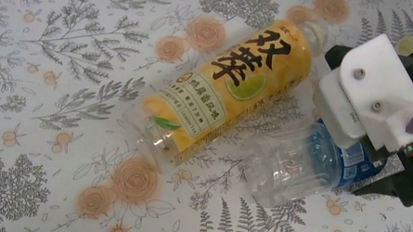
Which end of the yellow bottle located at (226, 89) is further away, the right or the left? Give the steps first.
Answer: Ends: right (321, 26); left (140, 146)
Axis, left to right (right, down, forward): (0.79, -0.51, 0.33)
Result: the right end
